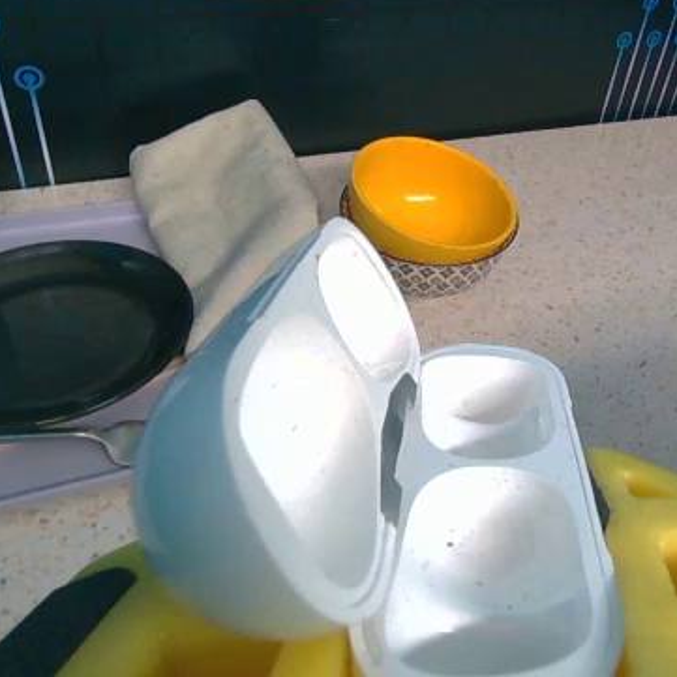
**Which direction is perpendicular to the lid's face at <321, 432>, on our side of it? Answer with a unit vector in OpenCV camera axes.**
[0.83, -0.41, -0.38]

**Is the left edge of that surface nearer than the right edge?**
yes

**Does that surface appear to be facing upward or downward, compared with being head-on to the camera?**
upward

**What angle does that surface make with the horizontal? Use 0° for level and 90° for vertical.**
54°

